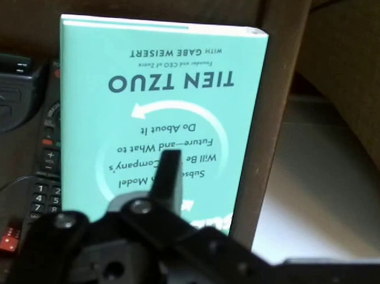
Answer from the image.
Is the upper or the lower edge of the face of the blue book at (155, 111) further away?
lower

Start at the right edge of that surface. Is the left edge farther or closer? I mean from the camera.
closer

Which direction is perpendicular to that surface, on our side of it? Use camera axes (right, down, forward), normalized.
x=0.28, y=0.44, z=-0.85

